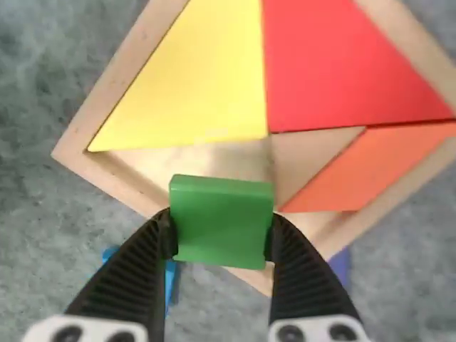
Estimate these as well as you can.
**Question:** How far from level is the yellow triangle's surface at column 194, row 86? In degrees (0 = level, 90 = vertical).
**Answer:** 4°

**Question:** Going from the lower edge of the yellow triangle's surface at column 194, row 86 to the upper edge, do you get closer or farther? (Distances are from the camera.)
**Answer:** Closer

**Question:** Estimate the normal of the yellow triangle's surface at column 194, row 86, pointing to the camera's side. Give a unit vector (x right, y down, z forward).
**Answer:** (-0.02, 0.41, -0.91)

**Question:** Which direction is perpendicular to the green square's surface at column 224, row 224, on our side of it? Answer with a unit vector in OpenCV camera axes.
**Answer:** (-0.09, 0.45, -0.89)

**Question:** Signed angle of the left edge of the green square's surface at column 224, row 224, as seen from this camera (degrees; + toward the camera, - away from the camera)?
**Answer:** -7

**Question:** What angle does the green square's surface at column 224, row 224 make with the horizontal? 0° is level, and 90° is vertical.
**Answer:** 3°

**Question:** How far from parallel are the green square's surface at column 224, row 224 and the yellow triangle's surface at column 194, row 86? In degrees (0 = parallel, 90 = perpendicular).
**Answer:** 5°

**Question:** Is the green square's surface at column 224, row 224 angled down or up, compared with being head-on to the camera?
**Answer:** Down

